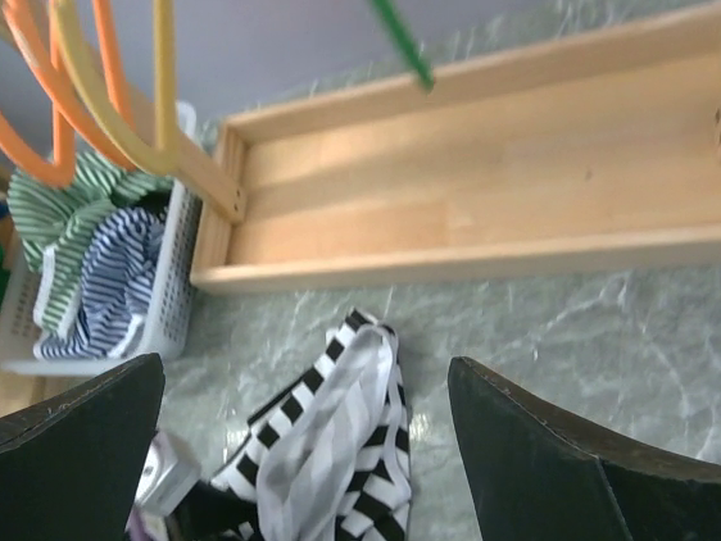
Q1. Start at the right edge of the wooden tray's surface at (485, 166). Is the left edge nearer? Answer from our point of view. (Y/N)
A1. N

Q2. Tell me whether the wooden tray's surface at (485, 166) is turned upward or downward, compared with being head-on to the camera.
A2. Upward

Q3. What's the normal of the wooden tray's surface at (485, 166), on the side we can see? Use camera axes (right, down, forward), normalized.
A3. x=-0.34, y=-0.38, z=-0.86

